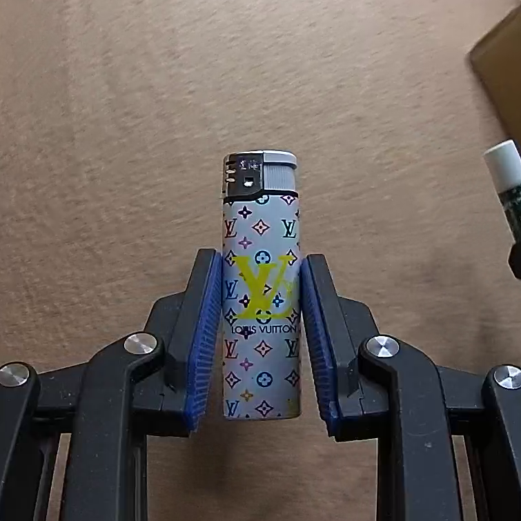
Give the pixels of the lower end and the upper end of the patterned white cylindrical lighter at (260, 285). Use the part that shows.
(262, 419) and (259, 150)
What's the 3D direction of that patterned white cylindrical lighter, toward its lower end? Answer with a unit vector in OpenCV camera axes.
x=0.01, y=0.99, z=-0.13
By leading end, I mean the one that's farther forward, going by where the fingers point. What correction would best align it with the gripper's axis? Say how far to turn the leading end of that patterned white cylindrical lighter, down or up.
turn it down by 52 deg
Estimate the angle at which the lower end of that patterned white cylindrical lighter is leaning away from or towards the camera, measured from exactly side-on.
towards by 5 deg
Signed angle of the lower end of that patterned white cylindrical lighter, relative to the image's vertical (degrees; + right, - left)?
1
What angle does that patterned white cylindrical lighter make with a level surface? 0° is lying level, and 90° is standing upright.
3 deg
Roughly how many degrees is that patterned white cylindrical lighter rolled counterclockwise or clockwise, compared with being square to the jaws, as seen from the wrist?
counterclockwise by 1 deg
